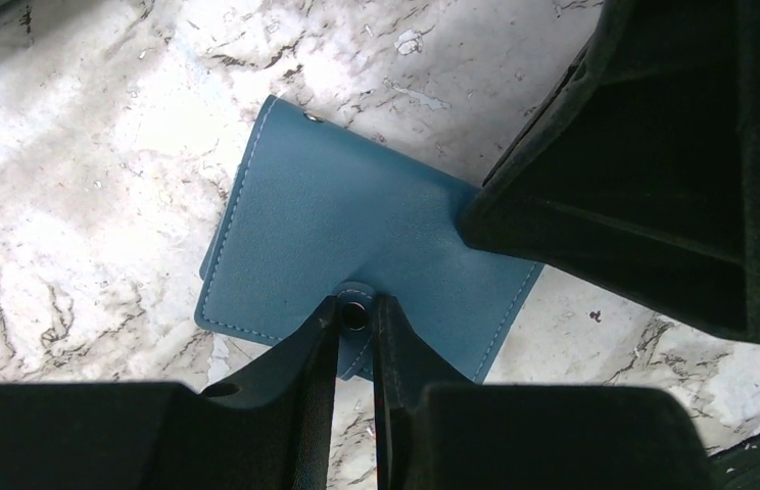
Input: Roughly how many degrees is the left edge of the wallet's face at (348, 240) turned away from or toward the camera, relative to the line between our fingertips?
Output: 3 degrees toward
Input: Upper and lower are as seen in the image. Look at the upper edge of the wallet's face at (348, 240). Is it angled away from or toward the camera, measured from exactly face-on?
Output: Toward
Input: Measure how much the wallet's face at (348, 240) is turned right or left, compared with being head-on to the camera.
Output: 0 degrees
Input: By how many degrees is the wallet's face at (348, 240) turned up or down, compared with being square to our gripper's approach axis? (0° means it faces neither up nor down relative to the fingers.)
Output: 35 degrees up
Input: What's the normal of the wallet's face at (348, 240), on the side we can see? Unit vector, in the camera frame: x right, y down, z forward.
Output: [0.07, 0.25, -0.97]
